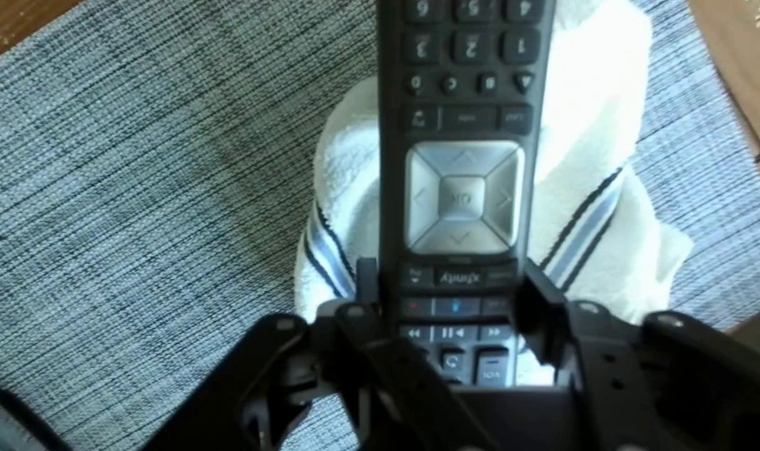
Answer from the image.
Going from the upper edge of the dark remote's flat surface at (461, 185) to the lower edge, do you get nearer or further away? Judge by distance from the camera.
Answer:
further away
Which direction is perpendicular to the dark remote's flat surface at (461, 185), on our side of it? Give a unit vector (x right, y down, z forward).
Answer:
(0.04, 0.28, -0.96)
